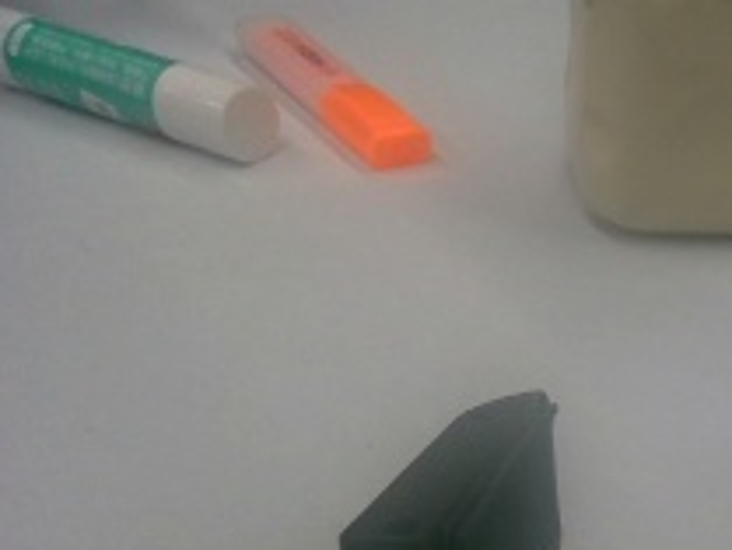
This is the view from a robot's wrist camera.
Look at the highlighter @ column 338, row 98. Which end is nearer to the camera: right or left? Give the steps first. Ends: left column 241, row 21; right column 423, row 164
Axis, right to left (right, down, forward): (-0.46, -0.47, 0.76)
Result: The right end.
